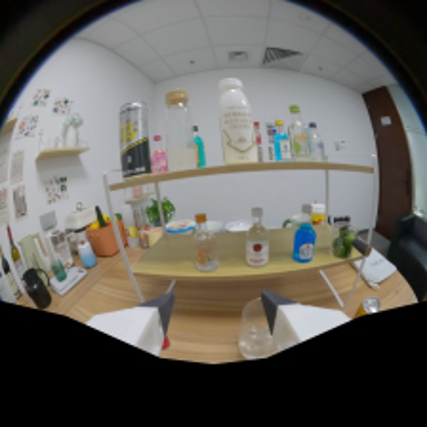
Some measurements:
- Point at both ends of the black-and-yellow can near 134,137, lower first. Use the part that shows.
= 138,174 and 134,101
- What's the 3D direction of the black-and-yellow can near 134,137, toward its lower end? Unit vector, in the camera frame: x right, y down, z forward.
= (0.10, 0.97, 0.23)
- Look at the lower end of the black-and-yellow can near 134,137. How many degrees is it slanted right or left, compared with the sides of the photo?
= right by 3 deg
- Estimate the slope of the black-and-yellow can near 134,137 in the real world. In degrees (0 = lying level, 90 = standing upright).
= 89 deg
